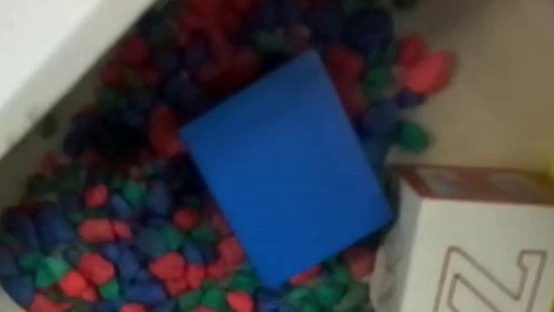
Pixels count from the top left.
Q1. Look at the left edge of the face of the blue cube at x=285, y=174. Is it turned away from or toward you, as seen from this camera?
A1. Toward

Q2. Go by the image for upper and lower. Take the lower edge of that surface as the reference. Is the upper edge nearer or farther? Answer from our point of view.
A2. Nearer

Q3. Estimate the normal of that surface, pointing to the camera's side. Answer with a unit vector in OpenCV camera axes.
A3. x=0.16, y=0.14, z=-0.98

